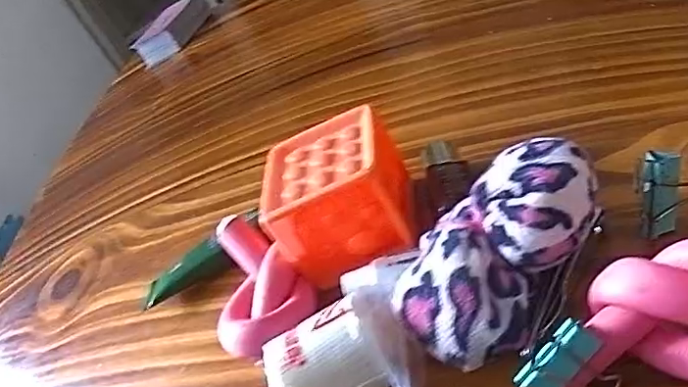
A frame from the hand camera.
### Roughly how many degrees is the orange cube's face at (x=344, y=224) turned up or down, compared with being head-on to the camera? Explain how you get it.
Normal (right, down, forward): x=0.01, y=0.57, z=-0.82
Result: Down by 38°.

